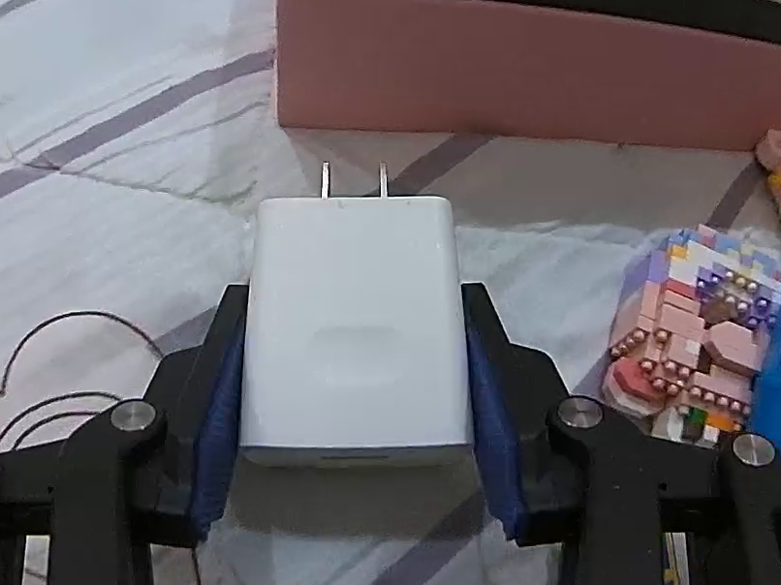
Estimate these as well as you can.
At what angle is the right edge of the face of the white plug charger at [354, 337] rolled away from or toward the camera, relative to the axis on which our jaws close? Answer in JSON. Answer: {"direction": "toward", "degrees": 1}
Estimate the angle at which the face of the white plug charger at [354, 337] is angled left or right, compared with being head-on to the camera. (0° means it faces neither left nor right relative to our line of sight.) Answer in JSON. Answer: {"direction": "right", "degrees": 1}
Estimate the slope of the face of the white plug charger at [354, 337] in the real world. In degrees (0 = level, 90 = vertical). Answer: 5 degrees
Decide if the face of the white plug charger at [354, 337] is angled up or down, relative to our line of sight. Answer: Up
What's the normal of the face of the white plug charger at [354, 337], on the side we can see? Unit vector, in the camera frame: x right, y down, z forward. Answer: [0.07, -0.39, -0.92]
